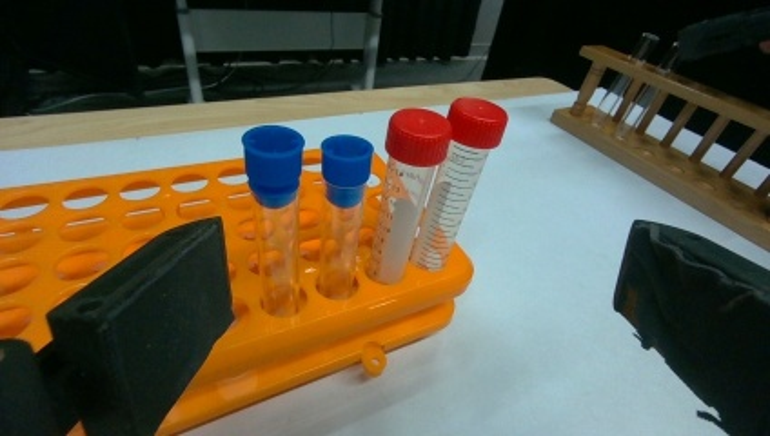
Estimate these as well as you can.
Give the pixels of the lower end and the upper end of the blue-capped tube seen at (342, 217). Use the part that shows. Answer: (335, 299) and (348, 135)
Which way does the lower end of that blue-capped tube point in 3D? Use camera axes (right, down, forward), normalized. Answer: [-0.13, 0.73, 0.67]
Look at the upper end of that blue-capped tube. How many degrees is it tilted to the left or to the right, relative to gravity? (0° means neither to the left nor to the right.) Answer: 1° left
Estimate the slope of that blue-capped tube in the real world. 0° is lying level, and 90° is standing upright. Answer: 87°
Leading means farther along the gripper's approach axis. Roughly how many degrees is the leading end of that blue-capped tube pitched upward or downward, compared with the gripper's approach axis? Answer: 65° down
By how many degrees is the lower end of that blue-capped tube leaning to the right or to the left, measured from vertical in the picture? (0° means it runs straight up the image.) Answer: 4° left
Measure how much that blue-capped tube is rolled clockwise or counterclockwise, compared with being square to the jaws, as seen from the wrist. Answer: 8° CW
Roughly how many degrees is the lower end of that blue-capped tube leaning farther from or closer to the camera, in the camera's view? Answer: 45° farther
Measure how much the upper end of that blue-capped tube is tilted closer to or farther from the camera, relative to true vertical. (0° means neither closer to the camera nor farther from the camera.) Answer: 3° closer
